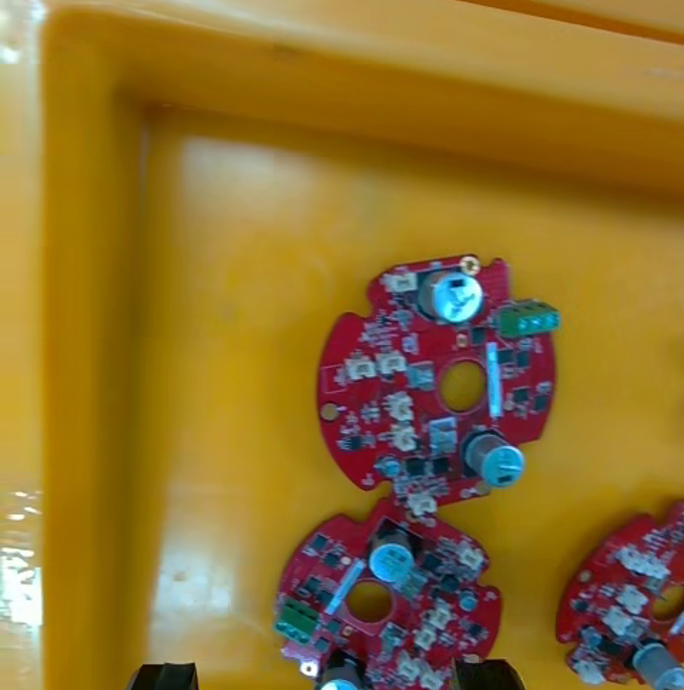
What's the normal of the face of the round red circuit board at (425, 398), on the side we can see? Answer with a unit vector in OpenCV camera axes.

x=0.23, y=0.16, z=-0.96

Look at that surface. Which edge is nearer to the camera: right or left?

left

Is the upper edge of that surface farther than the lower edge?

no

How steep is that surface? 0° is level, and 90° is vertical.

10°

